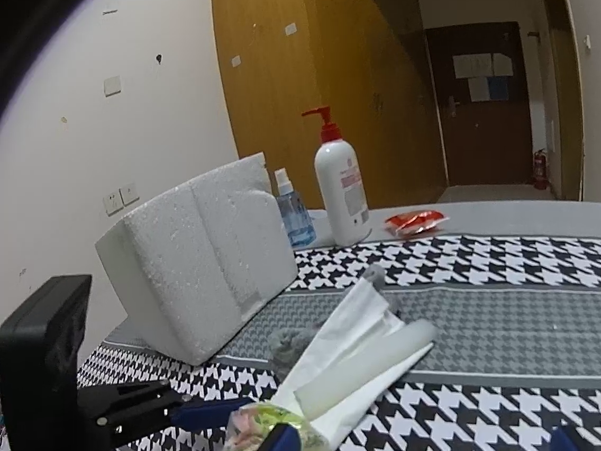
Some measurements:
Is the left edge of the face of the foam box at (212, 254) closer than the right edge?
Yes
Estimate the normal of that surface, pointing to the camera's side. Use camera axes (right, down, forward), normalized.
x=0.73, y=-0.08, z=-0.68
